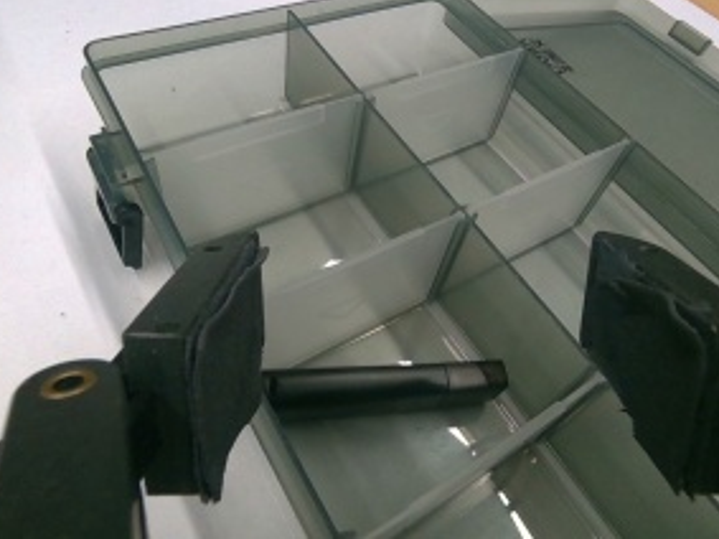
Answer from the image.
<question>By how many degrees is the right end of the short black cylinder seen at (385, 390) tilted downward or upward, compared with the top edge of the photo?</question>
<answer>4° upward</answer>
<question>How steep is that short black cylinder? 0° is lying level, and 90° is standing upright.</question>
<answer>3°</answer>
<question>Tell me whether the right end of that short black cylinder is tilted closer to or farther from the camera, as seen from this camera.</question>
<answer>farther from the camera</answer>
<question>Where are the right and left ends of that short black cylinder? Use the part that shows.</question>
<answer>(506, 381) and (263, 399)</answer>
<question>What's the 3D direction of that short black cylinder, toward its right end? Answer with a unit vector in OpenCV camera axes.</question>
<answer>(0.98, -0.02, 0.21)</answer>
